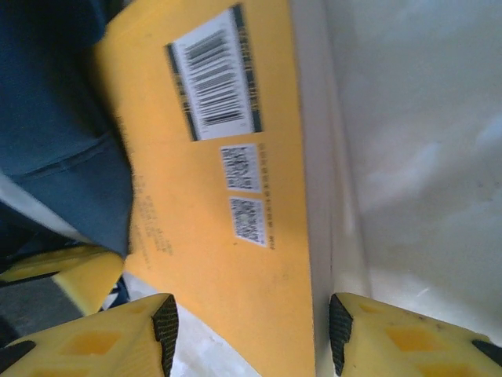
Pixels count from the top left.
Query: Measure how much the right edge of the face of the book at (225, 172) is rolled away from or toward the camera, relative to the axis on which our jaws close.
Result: 43 degrees toward
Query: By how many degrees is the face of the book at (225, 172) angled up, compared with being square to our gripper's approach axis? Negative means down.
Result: 0
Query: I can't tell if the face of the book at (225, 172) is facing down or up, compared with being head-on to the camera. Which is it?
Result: down
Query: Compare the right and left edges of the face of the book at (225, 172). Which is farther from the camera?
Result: left
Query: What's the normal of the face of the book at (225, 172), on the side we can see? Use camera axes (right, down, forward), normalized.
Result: [-0.68, 0.32, -0.66]
